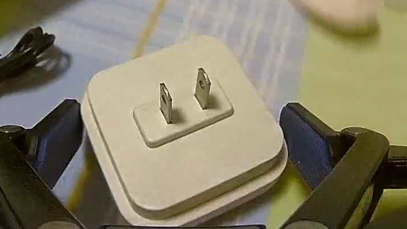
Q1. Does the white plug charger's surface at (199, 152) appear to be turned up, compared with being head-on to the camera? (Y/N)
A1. Y

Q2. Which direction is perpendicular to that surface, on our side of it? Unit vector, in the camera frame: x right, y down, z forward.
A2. [0.07, -0.46, -0.89]

